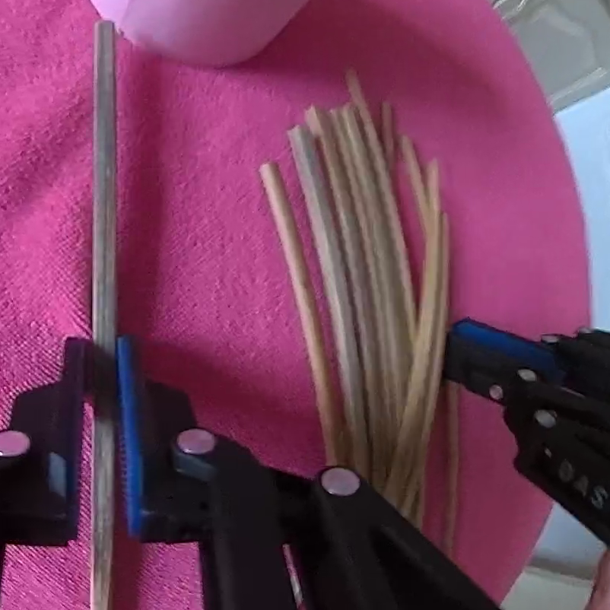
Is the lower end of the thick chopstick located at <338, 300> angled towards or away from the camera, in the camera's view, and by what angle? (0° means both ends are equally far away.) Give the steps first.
Ends: lower <359, 476>; upper <295, 126>
Axis, upper to lower (right, down, forward): [0.20, 0.98, 0.08]
Result: Away by 6°.

